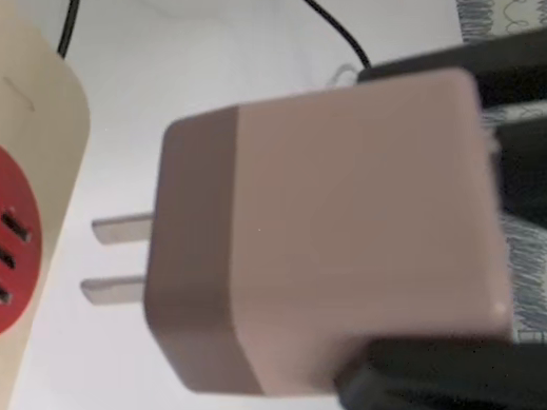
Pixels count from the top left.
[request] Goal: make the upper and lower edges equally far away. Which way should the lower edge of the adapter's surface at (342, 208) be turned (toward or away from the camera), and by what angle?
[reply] turn it away from the camera by 32 degrees
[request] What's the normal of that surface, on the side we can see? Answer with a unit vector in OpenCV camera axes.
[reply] x=-0.03, y=-0.54, z=-0.84
